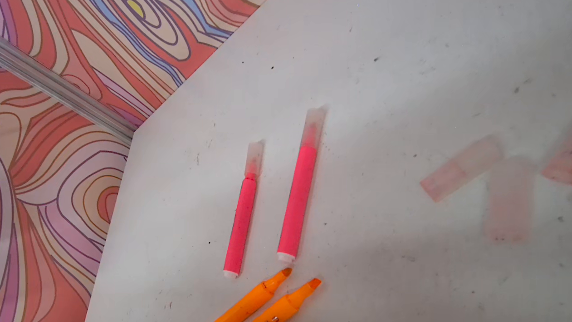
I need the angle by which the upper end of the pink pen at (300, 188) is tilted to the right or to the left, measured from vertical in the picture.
11 degrees to the right.
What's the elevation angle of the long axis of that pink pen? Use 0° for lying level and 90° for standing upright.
0 degrees.
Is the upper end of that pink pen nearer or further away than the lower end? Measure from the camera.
Further away.
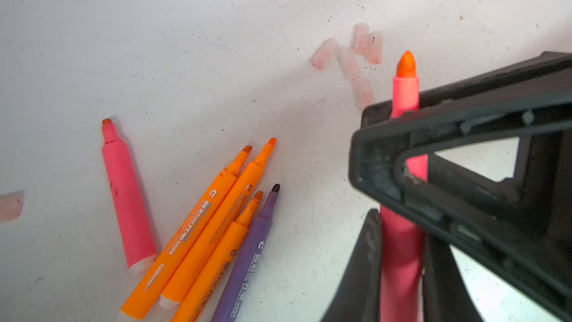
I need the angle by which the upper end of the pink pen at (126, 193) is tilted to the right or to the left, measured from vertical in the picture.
15 degrees to the left.
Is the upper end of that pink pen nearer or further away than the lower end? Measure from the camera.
Further away.
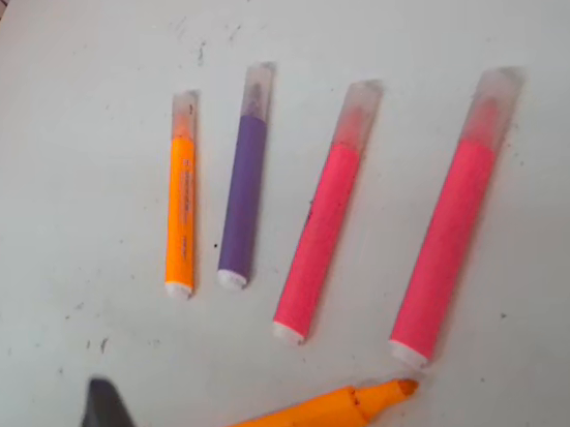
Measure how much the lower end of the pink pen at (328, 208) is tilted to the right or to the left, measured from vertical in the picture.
18 degrees to the left.
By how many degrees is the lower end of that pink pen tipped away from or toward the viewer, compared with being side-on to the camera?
20 degrees toward the viewer.
